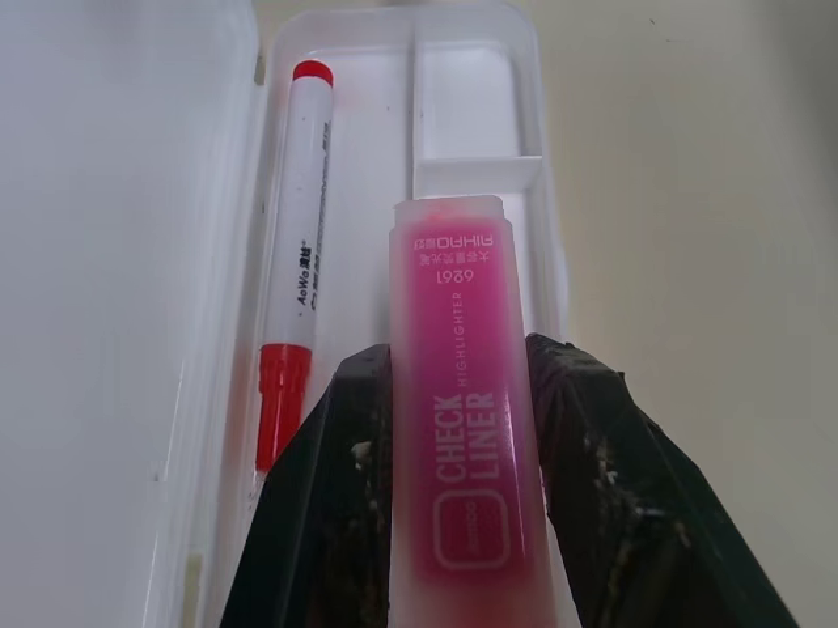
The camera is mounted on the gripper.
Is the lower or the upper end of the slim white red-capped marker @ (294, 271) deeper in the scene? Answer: Upper.
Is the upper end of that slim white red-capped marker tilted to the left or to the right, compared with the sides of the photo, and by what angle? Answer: Right by 5°.
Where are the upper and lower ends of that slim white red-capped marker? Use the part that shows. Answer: (315, 60) and (276, 473)
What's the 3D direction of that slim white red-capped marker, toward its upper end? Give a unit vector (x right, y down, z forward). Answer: (0.01, -0.95, 0.31)
